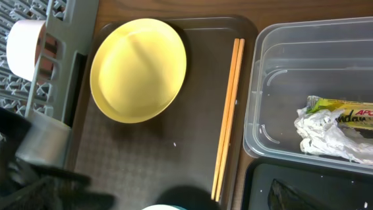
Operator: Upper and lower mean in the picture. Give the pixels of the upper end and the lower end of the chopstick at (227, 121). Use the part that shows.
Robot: (239, 39) and (214, 201)
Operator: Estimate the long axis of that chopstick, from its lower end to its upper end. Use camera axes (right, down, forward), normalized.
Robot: (0.16, -0.97, 0.17)
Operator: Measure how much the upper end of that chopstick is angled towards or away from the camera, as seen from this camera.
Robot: away from the camera by 8°
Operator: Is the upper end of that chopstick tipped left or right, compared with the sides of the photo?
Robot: right
